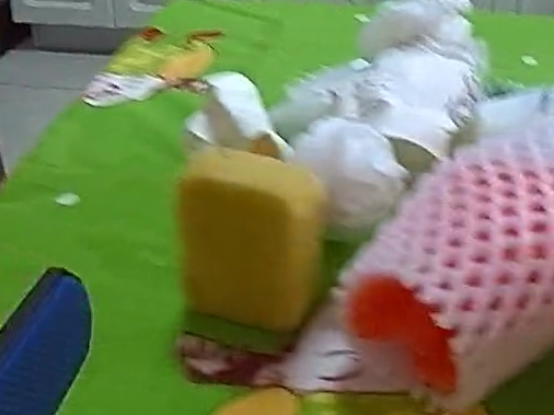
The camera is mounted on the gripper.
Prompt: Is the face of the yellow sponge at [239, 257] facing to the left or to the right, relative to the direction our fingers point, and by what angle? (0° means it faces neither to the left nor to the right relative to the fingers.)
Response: 13 degrees left

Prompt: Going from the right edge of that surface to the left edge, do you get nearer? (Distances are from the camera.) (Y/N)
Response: N

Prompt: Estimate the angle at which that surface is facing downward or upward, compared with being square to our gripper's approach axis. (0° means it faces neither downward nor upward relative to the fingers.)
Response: 7 degrees down

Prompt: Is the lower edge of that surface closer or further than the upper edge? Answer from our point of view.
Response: further

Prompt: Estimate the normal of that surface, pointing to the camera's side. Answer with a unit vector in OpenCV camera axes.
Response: x=-0.33, y=0.52, z=-0.79

